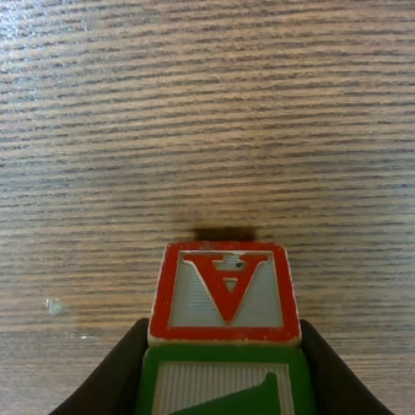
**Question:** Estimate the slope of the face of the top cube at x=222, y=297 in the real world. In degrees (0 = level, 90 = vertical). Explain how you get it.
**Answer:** Normal (right, down, forward): (-0.01, -0.81, -0.59)
Up: (-0.07, 0.52, -0.85)
Result: 86°

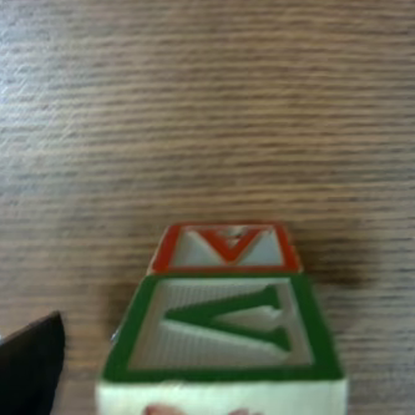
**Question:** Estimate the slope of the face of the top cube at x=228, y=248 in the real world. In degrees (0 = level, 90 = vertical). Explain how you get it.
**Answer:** Normal (right, down, forward): (-0.05, -0.95, -0.30)
Up: (-0.06, 0.28, -0.96)
Result: 89°

